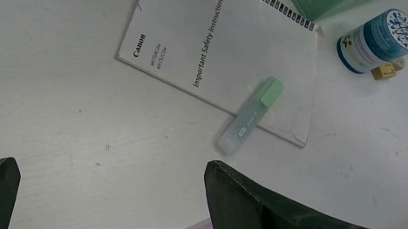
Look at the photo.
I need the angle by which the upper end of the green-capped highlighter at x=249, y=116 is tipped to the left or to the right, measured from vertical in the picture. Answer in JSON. {"direction": "right", "degrees": 37}
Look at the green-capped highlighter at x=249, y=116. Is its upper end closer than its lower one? No.
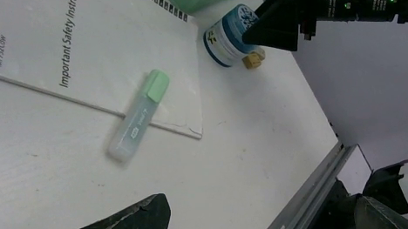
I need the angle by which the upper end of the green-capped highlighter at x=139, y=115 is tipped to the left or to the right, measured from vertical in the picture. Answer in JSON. {"direction": "right", "degrees": 27}
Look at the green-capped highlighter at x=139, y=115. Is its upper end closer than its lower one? No.
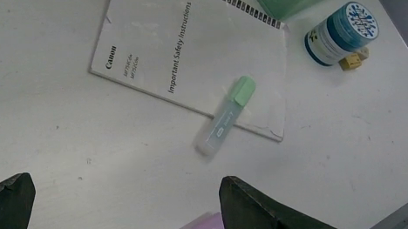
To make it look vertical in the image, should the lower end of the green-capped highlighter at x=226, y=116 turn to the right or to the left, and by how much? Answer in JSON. {"turn": "right", "degrees": 32}
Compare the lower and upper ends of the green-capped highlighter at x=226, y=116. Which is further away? The upper end.
